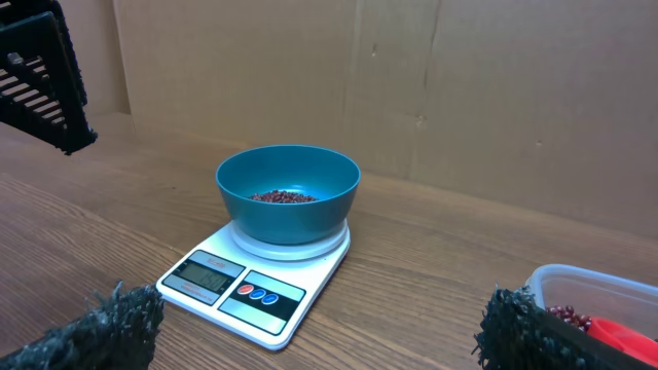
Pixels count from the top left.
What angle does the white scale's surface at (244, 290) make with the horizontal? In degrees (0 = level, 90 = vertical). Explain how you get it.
Normal (right, down, forward): [0.01, -0.85, -0.52]
Up: [0.06, -0.90, -0.43]
Result: 7 degrees
